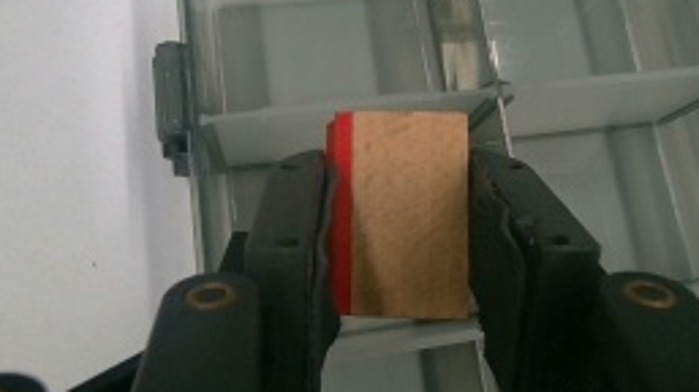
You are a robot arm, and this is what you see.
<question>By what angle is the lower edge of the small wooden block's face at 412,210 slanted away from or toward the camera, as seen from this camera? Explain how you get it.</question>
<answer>Normal (right, down, forward): [0.02, -0.01, -1.00]
Result: away from the camera by 1 degree</answer>
